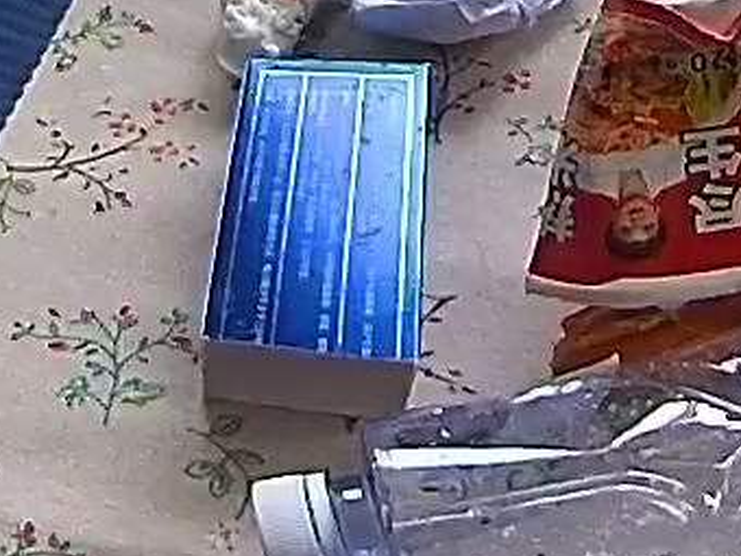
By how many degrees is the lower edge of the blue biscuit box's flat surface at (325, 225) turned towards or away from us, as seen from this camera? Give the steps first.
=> Normal (right, down, forward): [-0.12, -0.56, -0.82]
Result: Towards by 37 degrees
